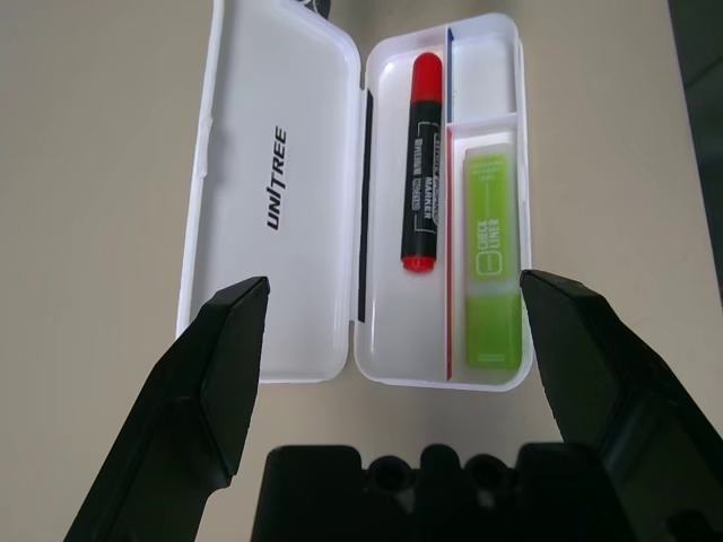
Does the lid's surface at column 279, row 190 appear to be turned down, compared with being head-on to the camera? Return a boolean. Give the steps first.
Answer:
Normal (right, down, forward): (0.64, -0.12, -0.76)
Result: false
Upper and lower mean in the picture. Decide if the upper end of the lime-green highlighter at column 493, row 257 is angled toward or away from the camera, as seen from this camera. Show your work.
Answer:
Ends: upper column 491, row 144; lower column 494, row 368
Axis, lower to upper (right, down, forward): (0.05, -0.98, 0.21)
Result: away from the camera
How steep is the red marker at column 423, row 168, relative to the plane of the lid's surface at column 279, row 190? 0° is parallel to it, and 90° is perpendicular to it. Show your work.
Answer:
Ends: upper column 427, row 53; lower column 419, row 272
Axis, lower to upper (right, down, forward): (0.06, -0.98, 0.21)
Other normal: (0.64, -0.12, -0.76)
Result: 0°
